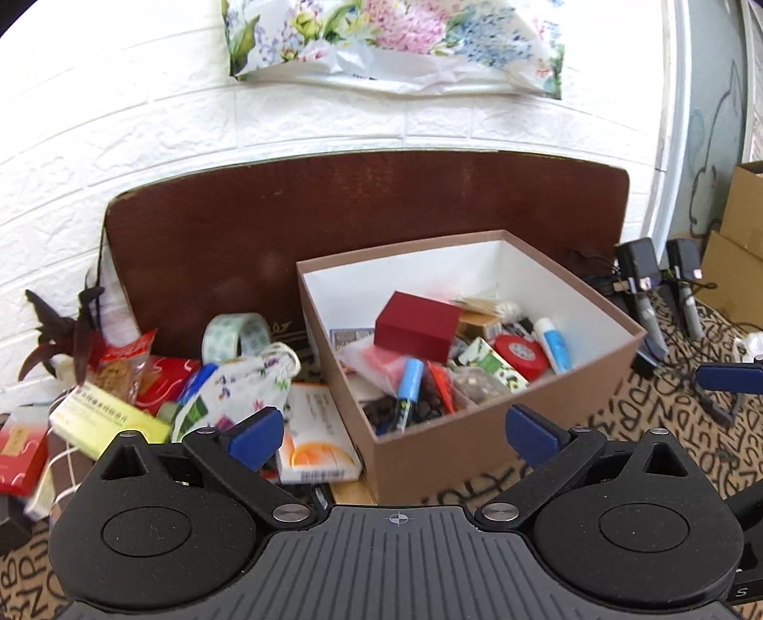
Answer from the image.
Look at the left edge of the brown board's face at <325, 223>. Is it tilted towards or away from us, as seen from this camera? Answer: Towards
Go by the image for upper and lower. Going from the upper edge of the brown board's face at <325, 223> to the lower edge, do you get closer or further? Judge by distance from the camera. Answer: Further
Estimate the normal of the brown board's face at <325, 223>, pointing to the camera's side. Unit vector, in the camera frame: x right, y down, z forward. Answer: [0.36, 0.46, -0.81]
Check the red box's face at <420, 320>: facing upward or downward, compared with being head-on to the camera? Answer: Up
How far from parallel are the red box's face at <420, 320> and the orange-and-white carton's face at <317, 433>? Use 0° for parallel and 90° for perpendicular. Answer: 20°
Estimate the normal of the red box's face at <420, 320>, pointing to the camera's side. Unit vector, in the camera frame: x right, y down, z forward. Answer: [0.08, -0.80, -0.60]
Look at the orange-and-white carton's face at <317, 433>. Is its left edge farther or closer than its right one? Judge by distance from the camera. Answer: Closer
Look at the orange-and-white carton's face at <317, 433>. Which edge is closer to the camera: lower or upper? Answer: The lower edge
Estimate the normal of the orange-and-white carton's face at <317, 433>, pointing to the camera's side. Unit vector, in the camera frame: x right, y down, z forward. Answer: [0.32, -0.87, -0.37]
